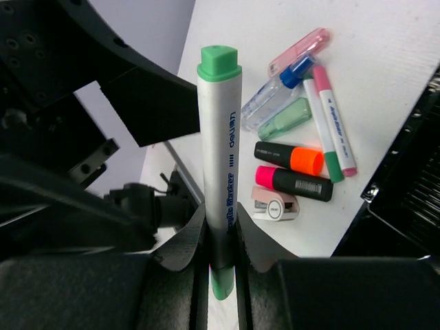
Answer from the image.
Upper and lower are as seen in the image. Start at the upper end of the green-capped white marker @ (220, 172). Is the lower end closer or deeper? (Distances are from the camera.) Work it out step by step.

Ends: lower (222, 299); upper (219, 45)
Axis, upper to lower (right, down, forward): (0.01, 0.82, 0.57)
Result: Deeper.

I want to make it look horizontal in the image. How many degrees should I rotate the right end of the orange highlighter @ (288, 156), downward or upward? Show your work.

Ends: right (323, 165); left (254, 148)
Result: Turn it up by 14°.

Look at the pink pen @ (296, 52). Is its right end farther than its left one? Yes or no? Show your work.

Ends: right (328, 31); left (266, 71)
Axis, left to right (right, down, forward): (0.57, -0.18, -0.80)
Result: No.

